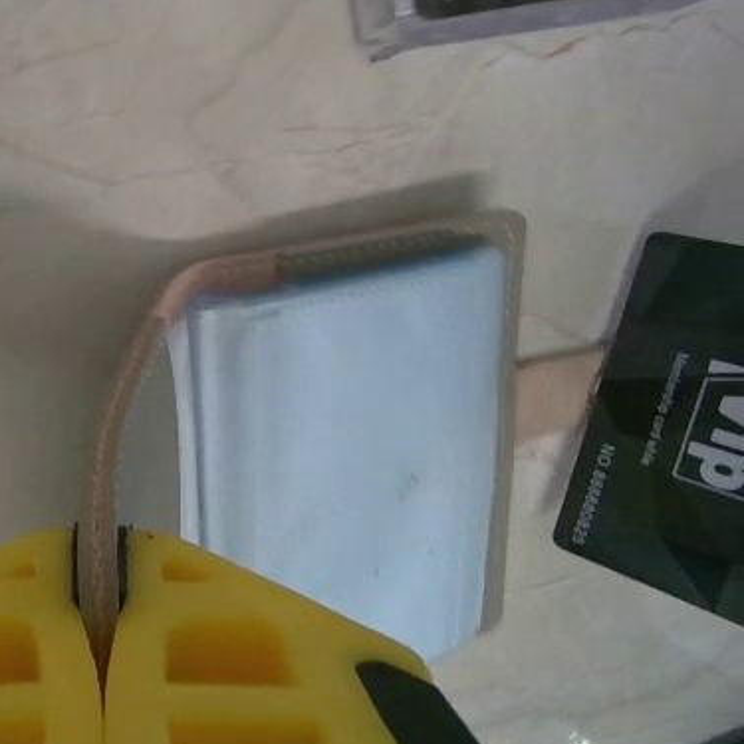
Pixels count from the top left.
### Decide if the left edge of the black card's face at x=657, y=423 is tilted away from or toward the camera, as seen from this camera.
away

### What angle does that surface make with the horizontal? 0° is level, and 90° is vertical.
78 degrees

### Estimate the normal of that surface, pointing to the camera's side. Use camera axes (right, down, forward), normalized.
x=-0.54, y=-0.02, z=-0.84

